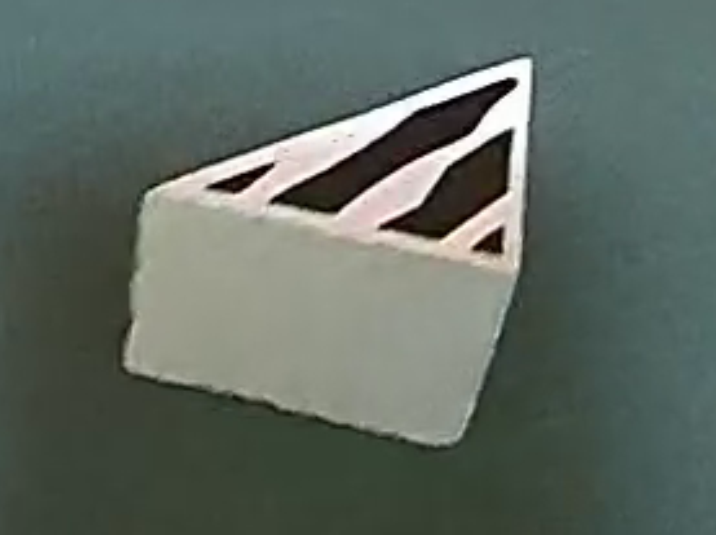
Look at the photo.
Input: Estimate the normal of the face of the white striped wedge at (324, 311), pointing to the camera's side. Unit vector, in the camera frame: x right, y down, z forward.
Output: x=-0.11, y=0.67, z=-0.74
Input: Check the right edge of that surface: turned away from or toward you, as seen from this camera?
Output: toward
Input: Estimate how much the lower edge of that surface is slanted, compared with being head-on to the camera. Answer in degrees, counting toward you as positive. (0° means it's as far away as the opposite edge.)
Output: -44
